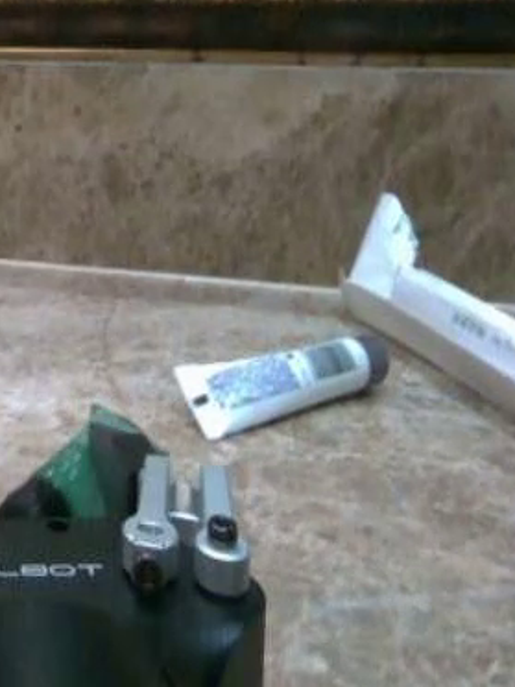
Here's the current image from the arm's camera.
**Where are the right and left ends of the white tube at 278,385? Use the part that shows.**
388,355 and 181,410

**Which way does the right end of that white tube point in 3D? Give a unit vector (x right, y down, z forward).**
(0.78, -0.17, 0.60)

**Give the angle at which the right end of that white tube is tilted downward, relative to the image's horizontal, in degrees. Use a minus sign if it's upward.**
-15

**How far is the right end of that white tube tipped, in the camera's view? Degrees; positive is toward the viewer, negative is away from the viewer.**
-39

